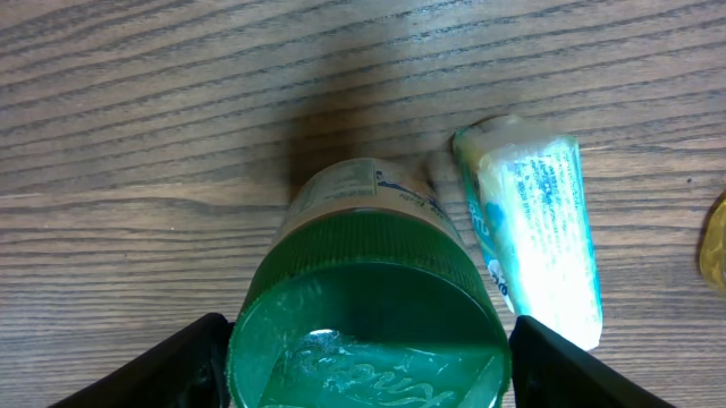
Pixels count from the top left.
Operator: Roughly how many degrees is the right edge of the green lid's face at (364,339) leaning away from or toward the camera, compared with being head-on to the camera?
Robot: 1 deg away.
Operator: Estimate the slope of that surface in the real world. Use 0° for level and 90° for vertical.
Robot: 7 deg.
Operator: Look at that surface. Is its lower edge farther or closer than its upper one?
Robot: Farther.
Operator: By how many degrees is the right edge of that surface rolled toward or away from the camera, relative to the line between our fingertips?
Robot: 1 deg away.
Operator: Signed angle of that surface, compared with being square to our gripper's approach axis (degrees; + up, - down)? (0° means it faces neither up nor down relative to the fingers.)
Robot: 13
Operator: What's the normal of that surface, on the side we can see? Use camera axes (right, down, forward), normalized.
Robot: (0.01, 0.23, -0.97)
